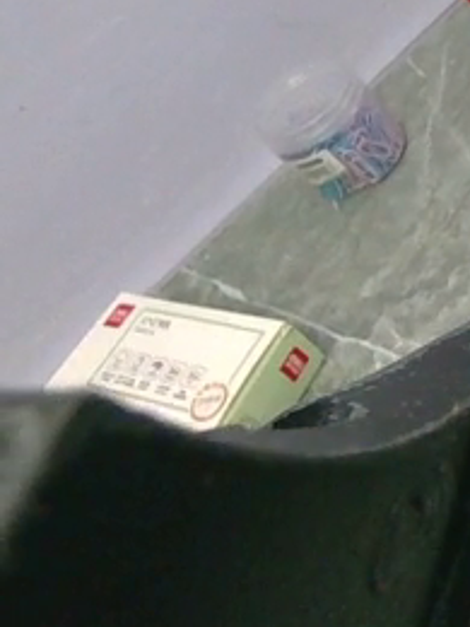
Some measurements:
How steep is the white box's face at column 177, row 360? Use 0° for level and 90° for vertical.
3 deg
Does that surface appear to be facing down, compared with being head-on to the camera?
no
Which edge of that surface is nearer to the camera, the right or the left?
right
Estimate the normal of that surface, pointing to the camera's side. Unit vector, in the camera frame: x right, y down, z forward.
x=-0.58, y=-0.53, z=-0.62
